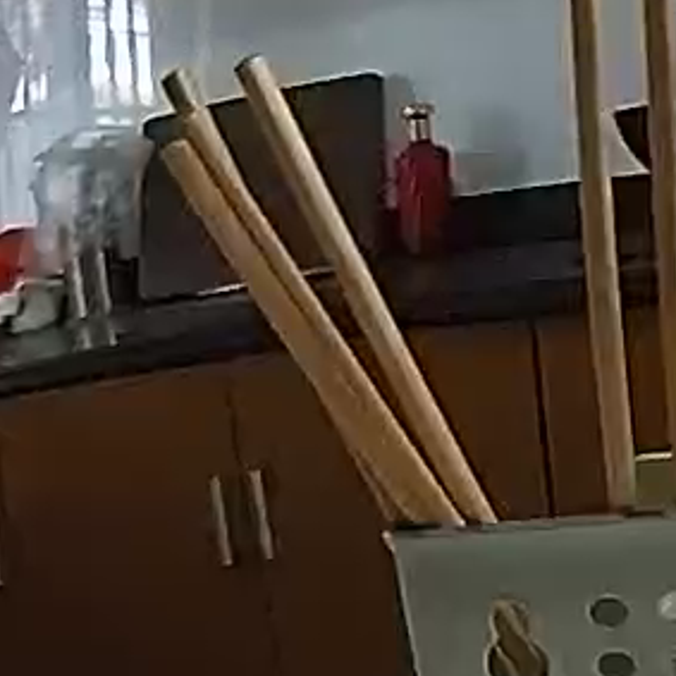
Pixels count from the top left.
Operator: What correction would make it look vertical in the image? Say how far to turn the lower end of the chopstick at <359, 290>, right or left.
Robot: turn it 26° left
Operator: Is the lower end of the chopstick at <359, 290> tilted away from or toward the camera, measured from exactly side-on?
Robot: away
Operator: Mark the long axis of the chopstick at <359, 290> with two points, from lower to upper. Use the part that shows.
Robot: <480, 526> and <246, 53>
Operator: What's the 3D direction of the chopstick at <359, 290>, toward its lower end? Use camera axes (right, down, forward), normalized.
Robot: (0.46, 0.85, 0.23)
